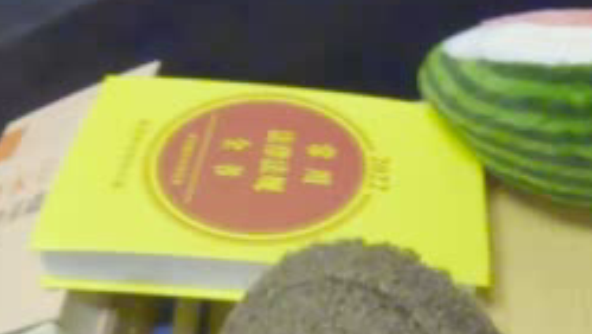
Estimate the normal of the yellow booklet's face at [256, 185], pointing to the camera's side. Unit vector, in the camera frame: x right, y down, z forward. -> x=0.12, y=-0.72, z=-0.68
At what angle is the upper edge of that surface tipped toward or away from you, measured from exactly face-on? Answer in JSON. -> {"direction": "away", "degrees": 45}
